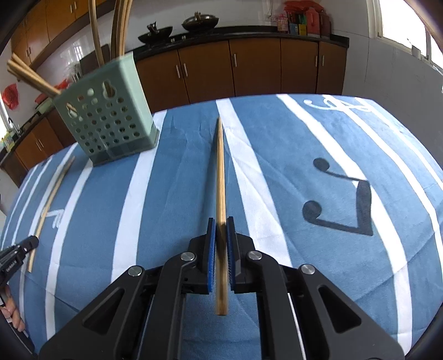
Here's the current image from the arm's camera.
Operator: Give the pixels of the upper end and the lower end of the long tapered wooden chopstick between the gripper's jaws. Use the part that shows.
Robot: x=219, y=117 and x=222, y=315
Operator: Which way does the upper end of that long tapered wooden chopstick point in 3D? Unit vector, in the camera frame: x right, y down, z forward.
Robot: (-0.01, -0.72, 0.69)
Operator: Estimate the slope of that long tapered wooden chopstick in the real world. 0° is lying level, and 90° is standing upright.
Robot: 2°
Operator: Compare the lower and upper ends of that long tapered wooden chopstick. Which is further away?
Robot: Upper
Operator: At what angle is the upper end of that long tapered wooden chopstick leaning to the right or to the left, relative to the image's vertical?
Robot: Left by 1°
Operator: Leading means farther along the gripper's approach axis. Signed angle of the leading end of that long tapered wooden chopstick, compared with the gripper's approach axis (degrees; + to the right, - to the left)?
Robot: -1
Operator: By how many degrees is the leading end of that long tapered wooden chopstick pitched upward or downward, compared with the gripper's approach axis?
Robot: Up by 32°
